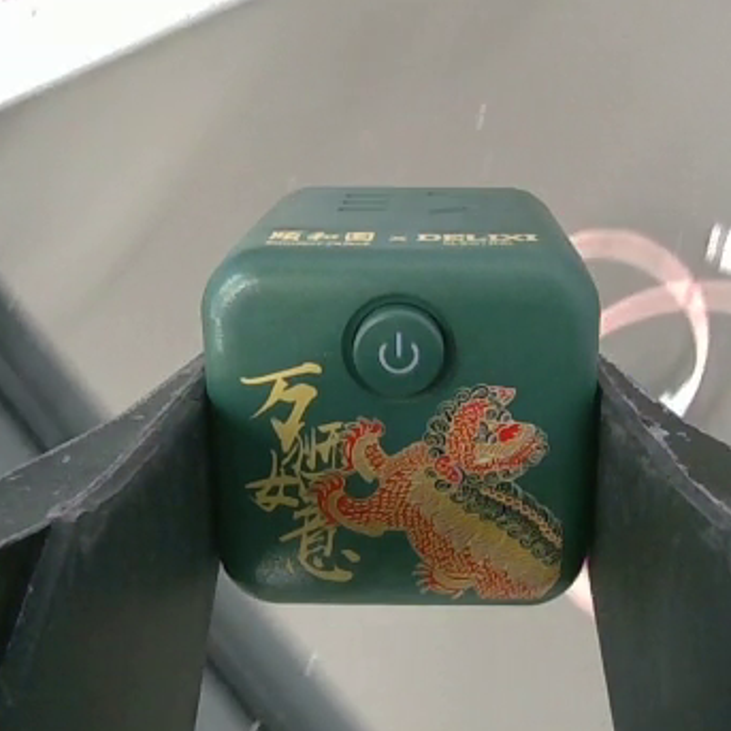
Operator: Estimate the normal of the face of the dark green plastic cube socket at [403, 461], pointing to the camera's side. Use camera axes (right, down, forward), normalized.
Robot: [-0.07, 0.33, -0.94]
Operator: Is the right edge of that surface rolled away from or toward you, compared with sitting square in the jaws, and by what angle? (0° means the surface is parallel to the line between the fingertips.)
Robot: Toward by 1 degree
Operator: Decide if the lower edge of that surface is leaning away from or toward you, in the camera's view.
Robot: Away
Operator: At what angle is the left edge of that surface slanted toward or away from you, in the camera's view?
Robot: Away by 2 degrees
